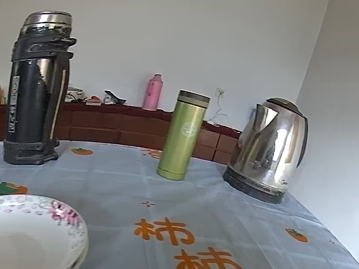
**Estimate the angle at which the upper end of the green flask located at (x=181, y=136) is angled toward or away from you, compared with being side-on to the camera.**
toward me by 7 degrees

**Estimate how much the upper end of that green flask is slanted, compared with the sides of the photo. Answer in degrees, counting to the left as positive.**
-17

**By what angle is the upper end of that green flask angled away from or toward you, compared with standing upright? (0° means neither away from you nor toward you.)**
away from me by 2 degrees

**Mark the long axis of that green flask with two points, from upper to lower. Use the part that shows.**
(x=195, y=93) and (x=168, y=179)

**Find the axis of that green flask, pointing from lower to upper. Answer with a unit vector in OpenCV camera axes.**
[0.27, -0.96, -0.11]

